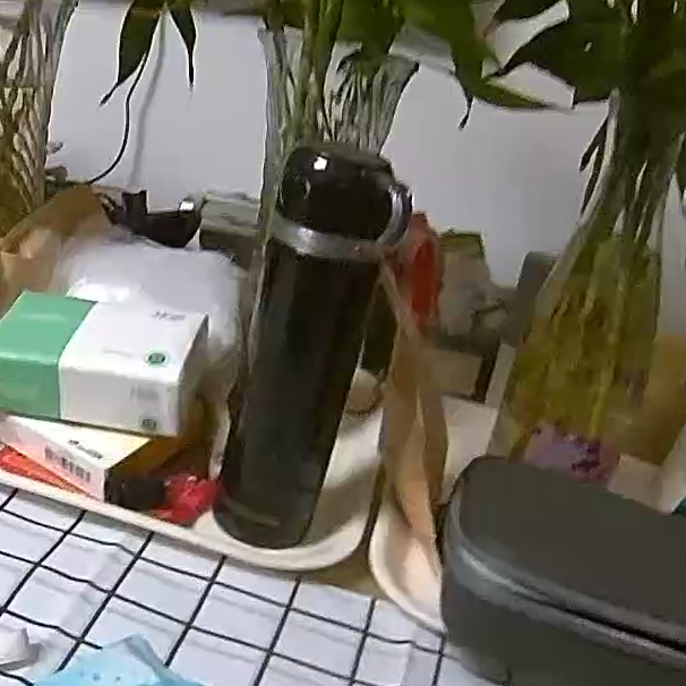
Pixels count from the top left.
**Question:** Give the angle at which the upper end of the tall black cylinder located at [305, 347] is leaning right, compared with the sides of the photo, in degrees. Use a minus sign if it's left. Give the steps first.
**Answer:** Ends: upper [347, 149]; lower [255, 544]
Result: 13

